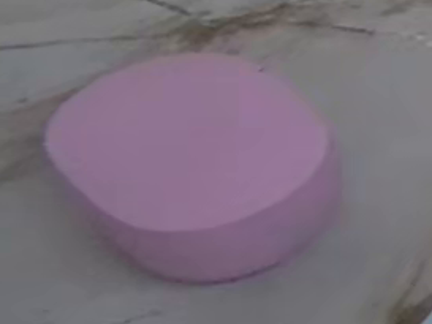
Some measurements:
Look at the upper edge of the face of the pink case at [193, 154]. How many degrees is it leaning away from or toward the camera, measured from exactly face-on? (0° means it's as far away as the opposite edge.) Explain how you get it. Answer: Normal (right, down, forward): [-0.26, -0.64, -0.73]
Result: 42 deg away from the camera
